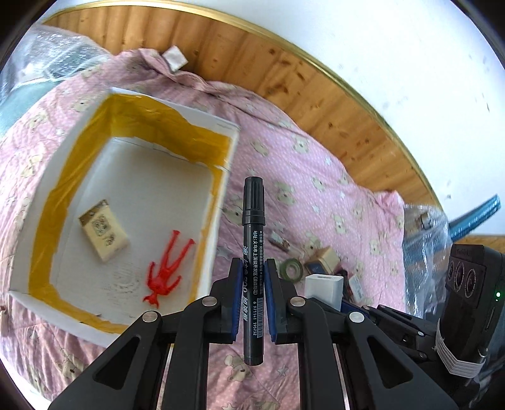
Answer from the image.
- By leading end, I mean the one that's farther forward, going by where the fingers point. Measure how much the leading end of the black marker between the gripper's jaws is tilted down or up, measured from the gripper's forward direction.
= Up by 61°.
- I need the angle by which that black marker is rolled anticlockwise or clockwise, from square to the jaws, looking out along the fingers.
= 0°.
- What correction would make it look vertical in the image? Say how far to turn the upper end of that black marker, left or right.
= 0°.
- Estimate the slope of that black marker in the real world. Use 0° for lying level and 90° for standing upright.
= 10°.
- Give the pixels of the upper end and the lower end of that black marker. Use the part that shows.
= [254, 176] and [252, 365]
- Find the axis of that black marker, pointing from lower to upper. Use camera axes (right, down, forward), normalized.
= [0.01, -0.96, 0.28]
